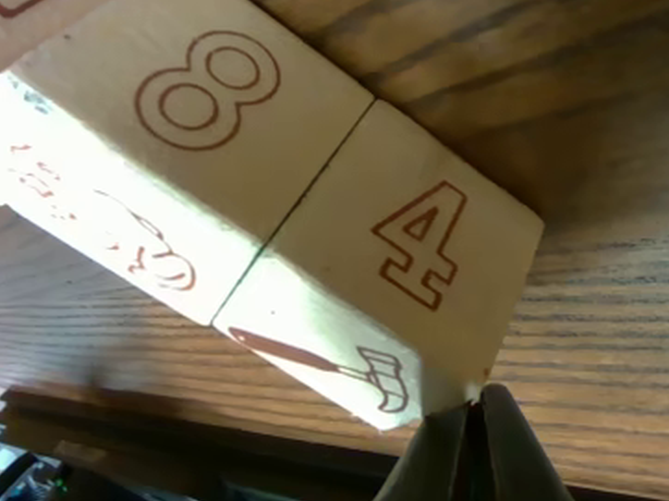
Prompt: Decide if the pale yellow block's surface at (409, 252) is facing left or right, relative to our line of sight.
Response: Right

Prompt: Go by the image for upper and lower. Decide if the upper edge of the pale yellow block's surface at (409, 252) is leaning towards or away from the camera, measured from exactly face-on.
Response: Away

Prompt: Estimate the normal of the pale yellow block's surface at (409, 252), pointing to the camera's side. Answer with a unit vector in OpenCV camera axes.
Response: [0.25, -0.29, -0.92]

